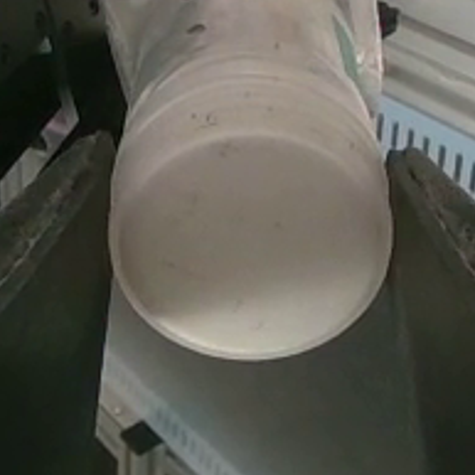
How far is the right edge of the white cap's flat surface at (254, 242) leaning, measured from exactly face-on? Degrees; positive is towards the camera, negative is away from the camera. 1
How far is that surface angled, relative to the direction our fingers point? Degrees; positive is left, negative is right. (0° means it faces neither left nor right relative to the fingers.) 0
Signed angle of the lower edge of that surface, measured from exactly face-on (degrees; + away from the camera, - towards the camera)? 31
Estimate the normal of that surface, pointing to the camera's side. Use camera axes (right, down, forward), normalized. (-0.03, 0.52, -0.86)
